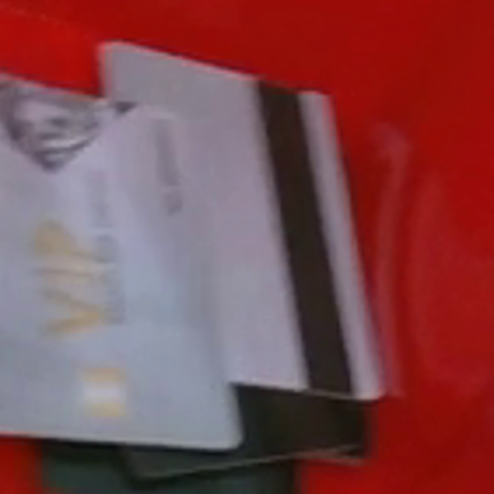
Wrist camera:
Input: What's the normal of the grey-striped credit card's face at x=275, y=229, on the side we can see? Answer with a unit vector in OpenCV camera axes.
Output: (0.38, -0.60, -0.70)
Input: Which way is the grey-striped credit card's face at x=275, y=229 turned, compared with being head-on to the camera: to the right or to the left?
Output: Right
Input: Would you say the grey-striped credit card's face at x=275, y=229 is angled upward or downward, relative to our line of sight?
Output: Up
